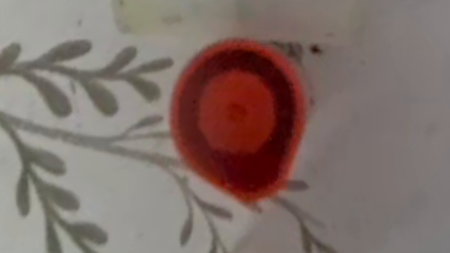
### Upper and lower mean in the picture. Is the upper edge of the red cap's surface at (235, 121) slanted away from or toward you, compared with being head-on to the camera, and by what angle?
Toward me by 6 deg.

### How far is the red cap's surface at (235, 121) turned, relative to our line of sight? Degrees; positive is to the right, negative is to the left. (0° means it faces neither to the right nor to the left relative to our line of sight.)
-6

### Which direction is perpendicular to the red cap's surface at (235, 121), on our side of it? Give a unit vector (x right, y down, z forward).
x=-0.11, y=0.11, z=-0.99

